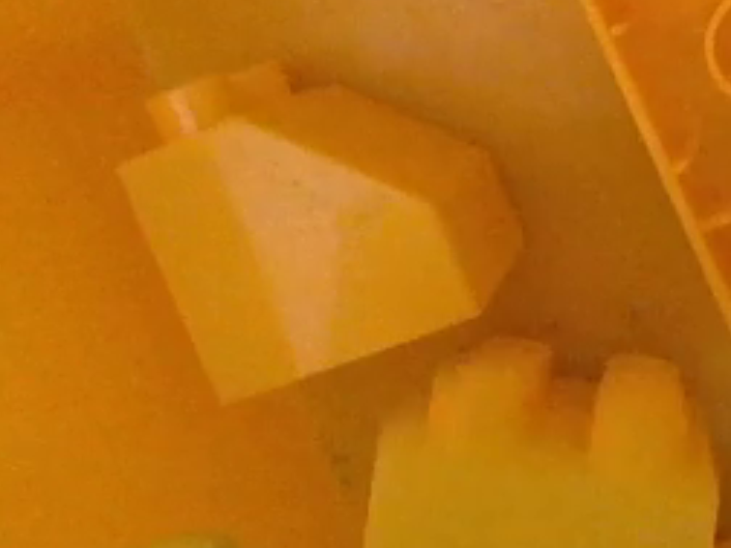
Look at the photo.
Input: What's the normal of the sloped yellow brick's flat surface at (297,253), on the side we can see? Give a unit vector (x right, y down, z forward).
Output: (-0.28, 0.32, -0.91)
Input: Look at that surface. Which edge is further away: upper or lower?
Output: The lower edge.
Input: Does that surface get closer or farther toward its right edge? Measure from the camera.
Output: Closer.
